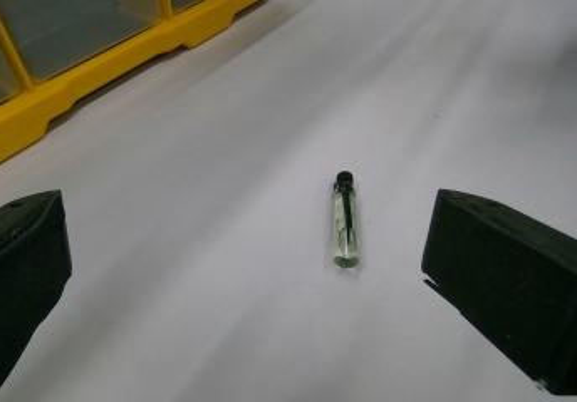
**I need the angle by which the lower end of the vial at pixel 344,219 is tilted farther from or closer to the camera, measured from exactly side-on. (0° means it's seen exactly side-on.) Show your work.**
Ends: lower 345,267; upper 343,171
Axis, upper to lower (right, down, forward): x=-0.07, y=0.78, z=-0.62
Result: 37 deg closer

